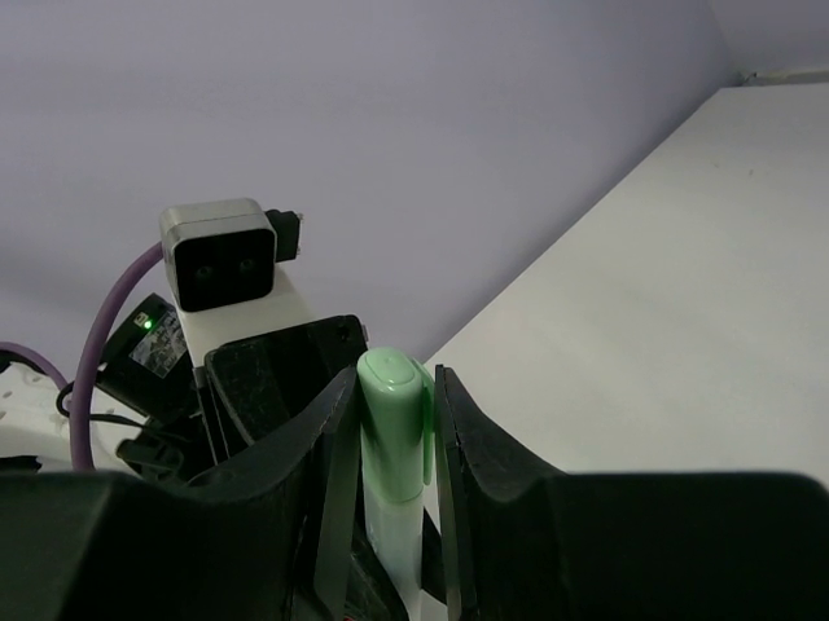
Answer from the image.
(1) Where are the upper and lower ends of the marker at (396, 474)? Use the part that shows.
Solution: (393, 347) and (400, 620)
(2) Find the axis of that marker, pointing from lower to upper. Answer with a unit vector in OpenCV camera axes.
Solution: x=0.00, y=-0.87, z=-0.49
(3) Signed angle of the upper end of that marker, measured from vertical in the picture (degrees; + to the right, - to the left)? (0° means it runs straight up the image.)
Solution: -1
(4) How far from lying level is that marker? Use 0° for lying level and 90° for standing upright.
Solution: 49 deg
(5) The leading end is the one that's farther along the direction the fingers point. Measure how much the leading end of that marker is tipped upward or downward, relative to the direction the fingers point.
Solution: 70 deg up
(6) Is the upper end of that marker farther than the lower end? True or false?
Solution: false
